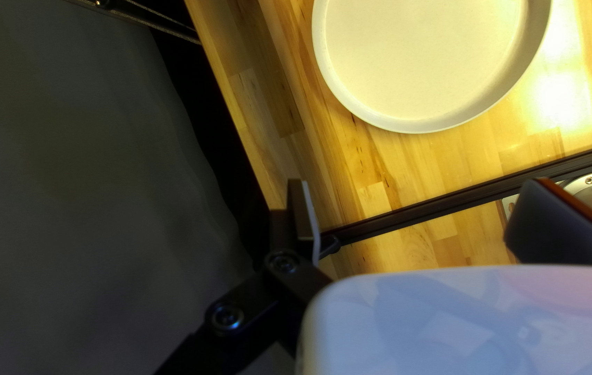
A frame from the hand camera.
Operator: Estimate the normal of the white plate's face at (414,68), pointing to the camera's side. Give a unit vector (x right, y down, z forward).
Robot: x=-0.04, y=0.25, z=-0.97
